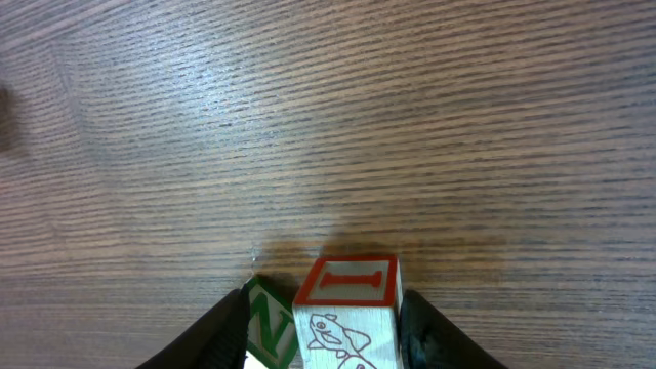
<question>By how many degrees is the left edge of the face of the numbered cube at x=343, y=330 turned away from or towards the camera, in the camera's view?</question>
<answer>12 deg away</answer>
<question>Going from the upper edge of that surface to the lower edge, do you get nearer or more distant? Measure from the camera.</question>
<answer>more distant</answer>
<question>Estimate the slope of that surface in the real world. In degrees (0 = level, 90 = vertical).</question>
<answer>2 deg</answer>
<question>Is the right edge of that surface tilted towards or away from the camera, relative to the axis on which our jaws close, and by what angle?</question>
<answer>11 deg towards</answer>
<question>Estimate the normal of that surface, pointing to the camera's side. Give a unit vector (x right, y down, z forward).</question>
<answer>x=-0.19, y=0.28, z=-0.94</answer>
